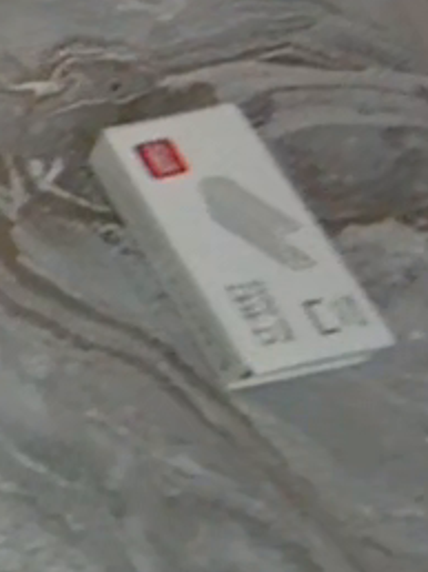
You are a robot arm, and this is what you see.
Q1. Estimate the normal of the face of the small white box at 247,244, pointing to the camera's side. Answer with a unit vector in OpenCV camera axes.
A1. [0.35, -0.38, -0.86]

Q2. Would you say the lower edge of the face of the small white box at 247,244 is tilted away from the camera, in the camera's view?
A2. no

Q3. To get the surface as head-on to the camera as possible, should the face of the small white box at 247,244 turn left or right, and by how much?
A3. turn it left by 23 degrees

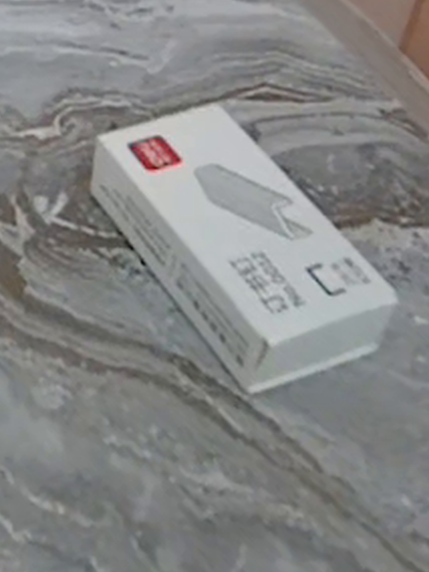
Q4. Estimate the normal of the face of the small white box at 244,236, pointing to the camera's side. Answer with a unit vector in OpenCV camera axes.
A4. [0.22, -0.67, -0.71]

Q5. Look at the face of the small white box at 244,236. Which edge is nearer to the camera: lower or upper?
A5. lower

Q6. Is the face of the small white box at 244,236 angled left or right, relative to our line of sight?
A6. right

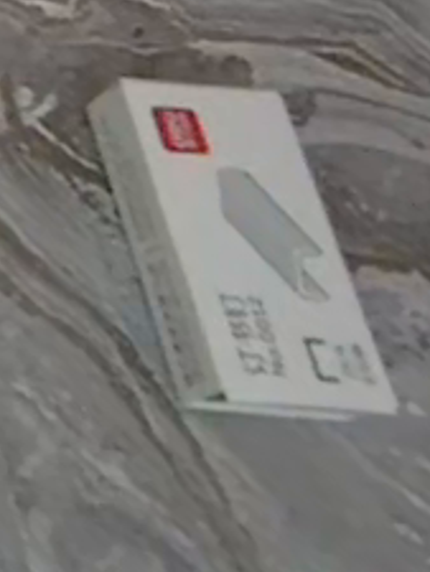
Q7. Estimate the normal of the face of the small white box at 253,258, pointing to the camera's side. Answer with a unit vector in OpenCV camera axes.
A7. [0.51, -0.28, -0.82]

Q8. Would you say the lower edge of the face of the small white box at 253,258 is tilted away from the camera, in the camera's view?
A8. no

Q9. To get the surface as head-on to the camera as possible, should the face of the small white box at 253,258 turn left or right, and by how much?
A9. turn it left by 33 degrees

